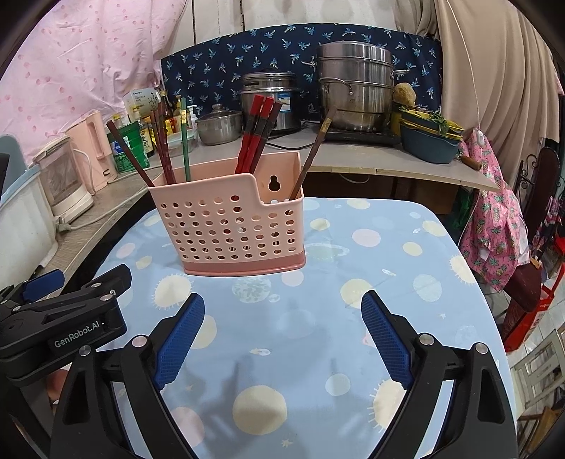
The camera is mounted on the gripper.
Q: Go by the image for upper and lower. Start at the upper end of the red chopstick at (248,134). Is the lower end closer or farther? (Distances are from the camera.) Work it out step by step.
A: Ends: lower (237,173); upper (260,95)
Axis, upper to lower (right, down, forward): (-0.32, 0.73, 0.61)
Result: Farther
